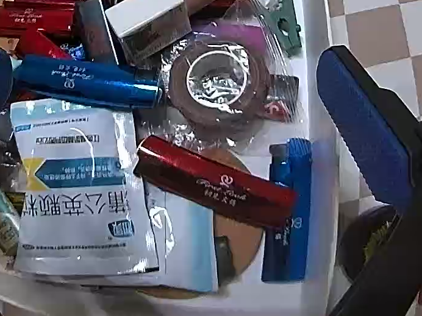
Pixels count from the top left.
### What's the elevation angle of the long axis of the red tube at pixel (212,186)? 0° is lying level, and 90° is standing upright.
11 deg

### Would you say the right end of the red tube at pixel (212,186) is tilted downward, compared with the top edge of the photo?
Yes

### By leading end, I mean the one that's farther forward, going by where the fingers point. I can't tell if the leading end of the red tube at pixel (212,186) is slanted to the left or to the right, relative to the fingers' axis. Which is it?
Left

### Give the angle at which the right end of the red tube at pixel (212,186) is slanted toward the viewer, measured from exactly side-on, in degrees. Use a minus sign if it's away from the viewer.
-7

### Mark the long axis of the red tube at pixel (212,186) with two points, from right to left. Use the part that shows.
(290,214) and (136,151)

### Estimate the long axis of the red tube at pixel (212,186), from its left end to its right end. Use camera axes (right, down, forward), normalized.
x=0.90, y=0.42, z=0.08

